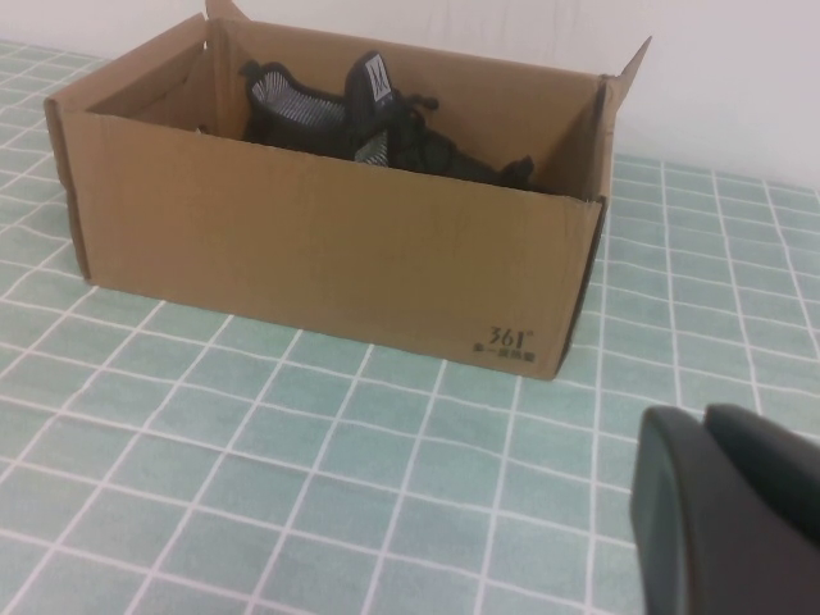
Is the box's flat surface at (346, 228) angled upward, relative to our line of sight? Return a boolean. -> false
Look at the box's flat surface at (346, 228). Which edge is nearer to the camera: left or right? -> the right edge
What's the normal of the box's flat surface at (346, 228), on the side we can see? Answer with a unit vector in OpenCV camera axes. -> x=-0.24, y=0.59, z=-0.77
